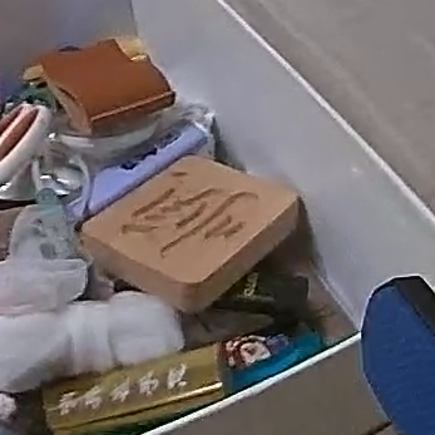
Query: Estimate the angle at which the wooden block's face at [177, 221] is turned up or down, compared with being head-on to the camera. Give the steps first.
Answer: Normal (right, down, forward): [-0.02, -0.80, -0.60]
Result: up by 53 degrees
